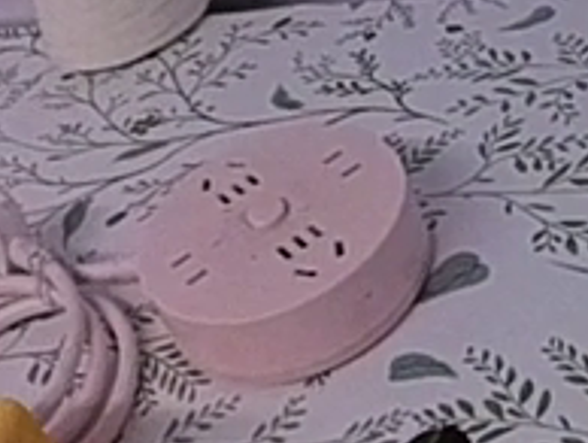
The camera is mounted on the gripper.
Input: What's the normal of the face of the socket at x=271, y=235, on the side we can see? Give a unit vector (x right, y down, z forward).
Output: [-0.34, -0.75, -0.56]
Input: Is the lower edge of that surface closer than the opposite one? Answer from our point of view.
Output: Yes
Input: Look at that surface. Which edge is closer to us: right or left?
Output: The right edge
